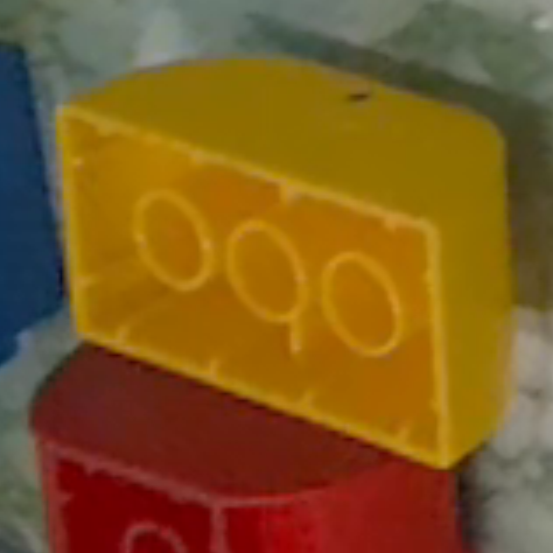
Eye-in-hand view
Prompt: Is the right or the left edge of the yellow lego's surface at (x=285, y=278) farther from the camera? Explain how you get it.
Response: Normal (right, down, forward): x=-0.75, y=0.41, z=-0.52
Result: left

